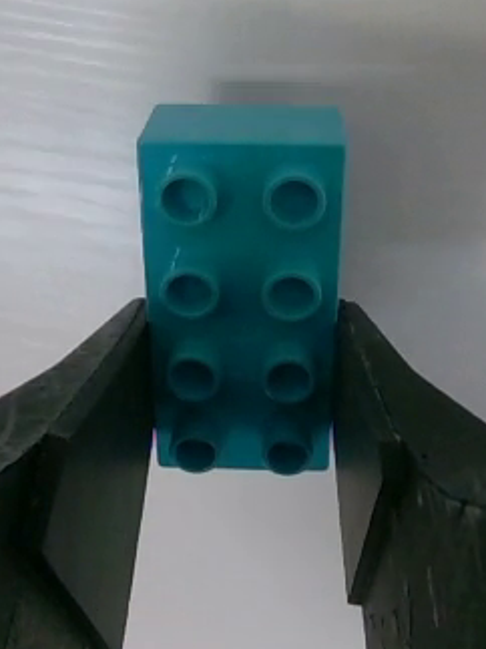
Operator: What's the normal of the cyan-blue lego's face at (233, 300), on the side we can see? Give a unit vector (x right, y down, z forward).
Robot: x=-0.04, y=0.53, z=-0.85
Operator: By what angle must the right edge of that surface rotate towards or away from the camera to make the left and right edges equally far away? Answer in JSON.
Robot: {"turn": "away", "degrees": 3}
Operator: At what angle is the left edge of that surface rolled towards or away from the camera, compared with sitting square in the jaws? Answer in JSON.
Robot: {"direction": "none", "degrees": 0}
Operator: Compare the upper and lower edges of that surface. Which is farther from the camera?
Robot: lower
